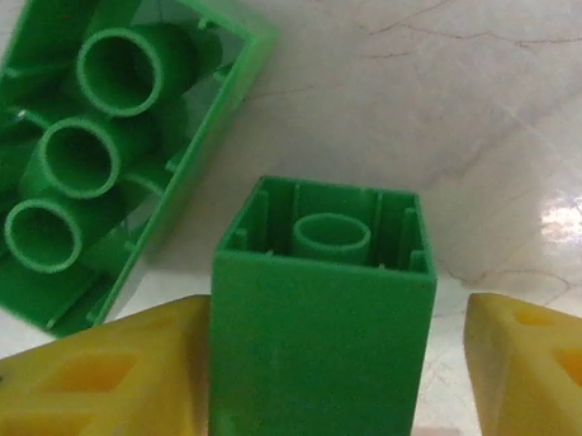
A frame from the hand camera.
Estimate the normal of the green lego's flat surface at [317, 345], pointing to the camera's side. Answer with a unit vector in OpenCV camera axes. [-0.13, 0.38, -0.91]
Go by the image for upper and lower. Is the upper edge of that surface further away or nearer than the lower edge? Nearer
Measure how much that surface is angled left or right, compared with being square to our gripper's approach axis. 2 degrees left
